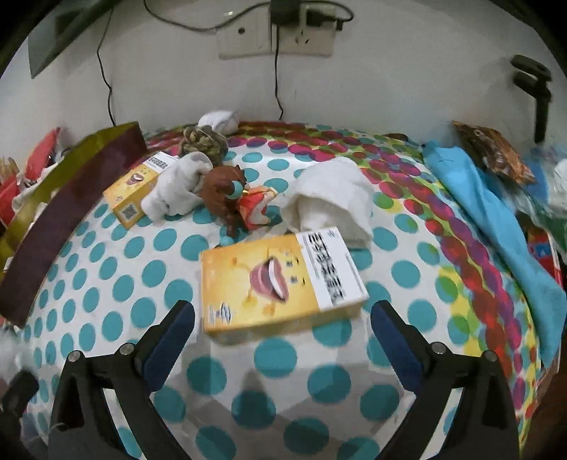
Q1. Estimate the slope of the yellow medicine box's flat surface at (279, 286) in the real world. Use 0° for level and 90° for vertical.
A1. 1°

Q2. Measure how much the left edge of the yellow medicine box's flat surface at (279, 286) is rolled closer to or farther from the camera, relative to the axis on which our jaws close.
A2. Farther by 2°

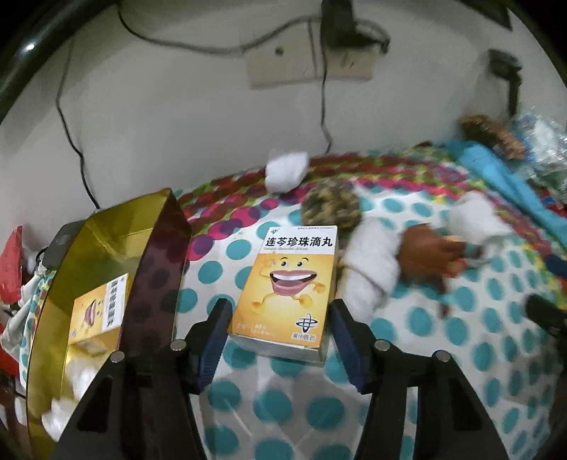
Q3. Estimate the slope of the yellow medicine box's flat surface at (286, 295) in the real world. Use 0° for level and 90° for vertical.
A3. 1°

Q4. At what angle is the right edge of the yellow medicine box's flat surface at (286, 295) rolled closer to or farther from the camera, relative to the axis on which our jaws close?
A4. Closer by 11°

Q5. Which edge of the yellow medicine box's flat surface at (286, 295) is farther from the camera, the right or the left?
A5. Left

